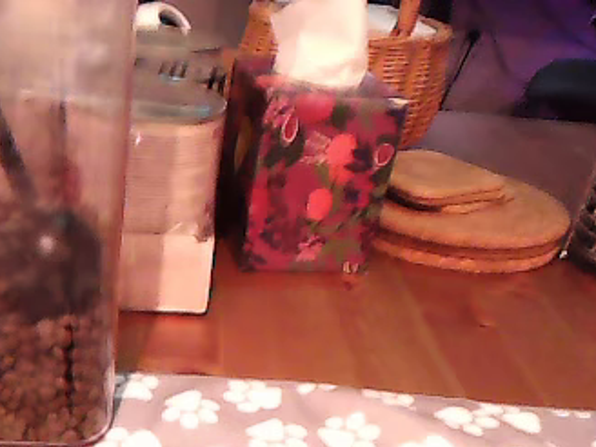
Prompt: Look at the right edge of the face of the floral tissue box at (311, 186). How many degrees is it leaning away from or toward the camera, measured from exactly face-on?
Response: 16° away

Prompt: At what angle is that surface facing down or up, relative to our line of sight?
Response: 21° down

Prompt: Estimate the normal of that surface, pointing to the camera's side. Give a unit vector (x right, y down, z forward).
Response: x=0.24, y=0.38, z=-0.89

